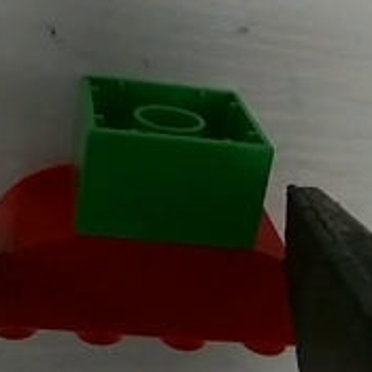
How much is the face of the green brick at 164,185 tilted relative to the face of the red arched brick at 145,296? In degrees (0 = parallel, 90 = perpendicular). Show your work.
Normal (right, down, forward): (0.14, 0.45, -0.88)
Other normal: (0.12, 0.46, -0.88)
Result: 1°
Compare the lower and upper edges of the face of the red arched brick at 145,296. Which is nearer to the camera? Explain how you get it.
Normal (right, down, forward): (0.12, 0.46, -0.88)
Result: upper
